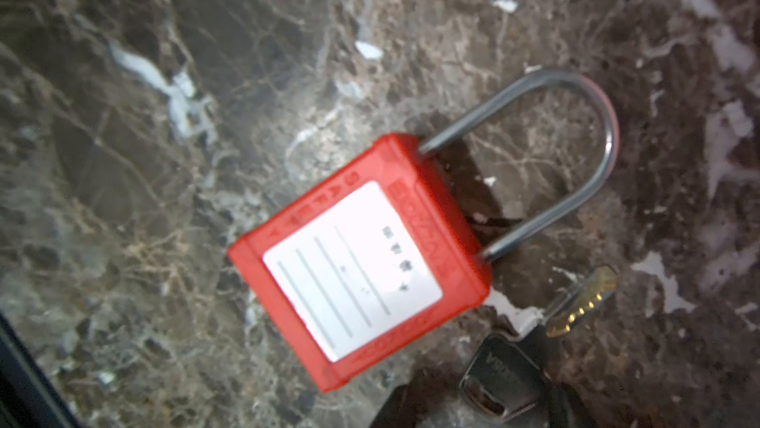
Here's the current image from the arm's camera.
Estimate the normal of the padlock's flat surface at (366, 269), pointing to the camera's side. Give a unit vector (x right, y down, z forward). [-0.34, 0.20, -0.92]
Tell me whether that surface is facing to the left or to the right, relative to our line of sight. to the left
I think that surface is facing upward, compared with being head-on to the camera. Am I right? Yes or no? no
